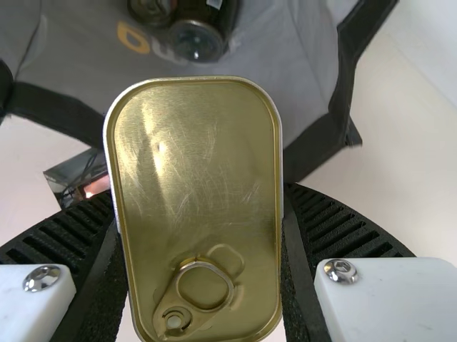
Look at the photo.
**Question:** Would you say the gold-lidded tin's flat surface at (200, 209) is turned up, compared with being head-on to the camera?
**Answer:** No.

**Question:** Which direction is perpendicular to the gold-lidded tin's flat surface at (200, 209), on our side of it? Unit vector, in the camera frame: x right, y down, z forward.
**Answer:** x=0.12, y=0.11, z=-0.99

